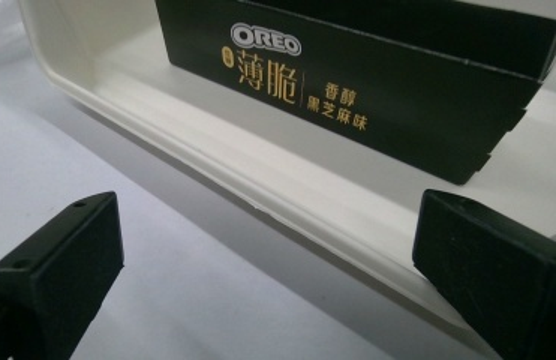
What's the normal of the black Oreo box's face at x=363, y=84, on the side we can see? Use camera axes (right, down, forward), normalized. [-0.54, 0.63, -0.55]
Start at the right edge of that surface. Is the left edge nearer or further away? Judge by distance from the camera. further away
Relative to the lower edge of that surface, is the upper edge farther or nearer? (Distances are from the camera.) nearer
